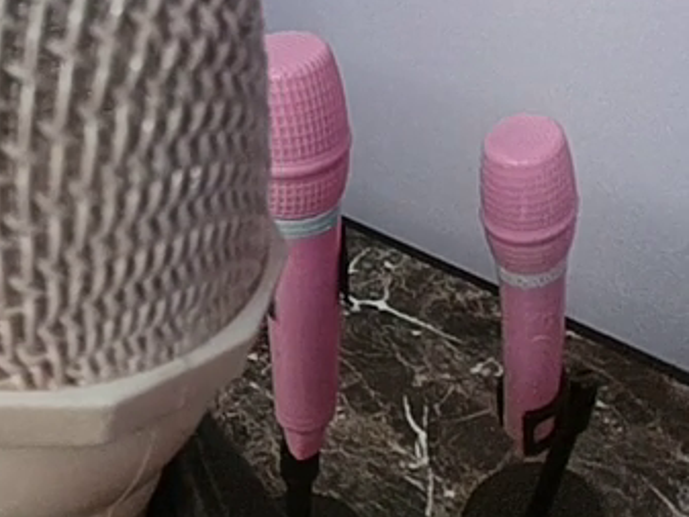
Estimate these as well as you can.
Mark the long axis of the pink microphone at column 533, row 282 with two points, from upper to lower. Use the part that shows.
column 522, row 114 and column 527, row 452
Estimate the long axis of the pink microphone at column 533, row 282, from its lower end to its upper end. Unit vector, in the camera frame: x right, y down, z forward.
x=-0.21, y=-0.71, z=-0.67
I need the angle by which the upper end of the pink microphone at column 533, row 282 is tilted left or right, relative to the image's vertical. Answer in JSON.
{"direction": "left", "degrees": 1}
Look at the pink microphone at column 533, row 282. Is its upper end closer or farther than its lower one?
Closer.
